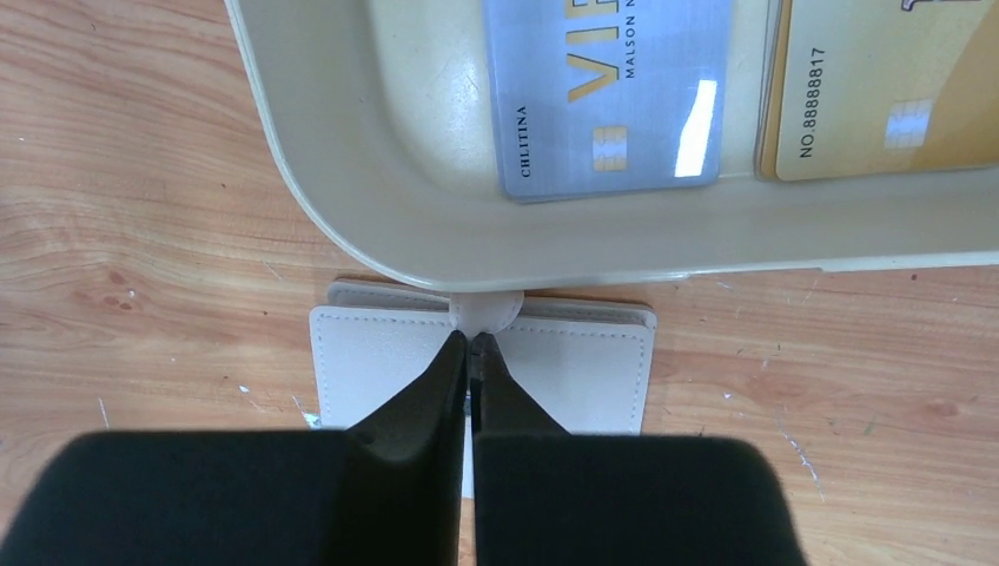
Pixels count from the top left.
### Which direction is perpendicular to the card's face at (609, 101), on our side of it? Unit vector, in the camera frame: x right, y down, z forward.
[-0.12, 0.43, -0.90]

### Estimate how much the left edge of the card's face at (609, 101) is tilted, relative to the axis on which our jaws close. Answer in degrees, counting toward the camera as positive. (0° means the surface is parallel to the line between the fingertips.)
-7

